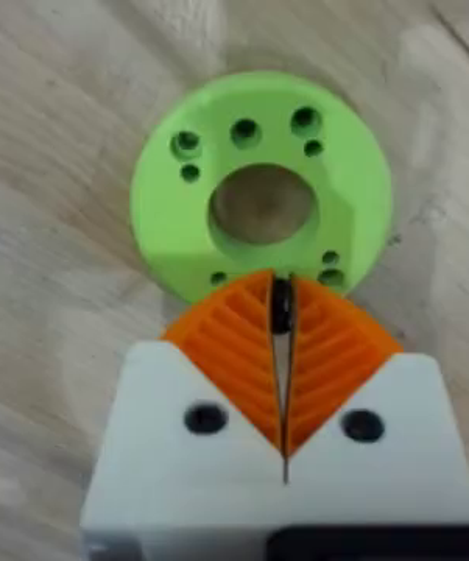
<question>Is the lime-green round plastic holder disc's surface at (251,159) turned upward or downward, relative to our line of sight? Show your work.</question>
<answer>Normal (right, down, forward): x=-0.01, y=0.51, z=-0.86
Result: down</answer>
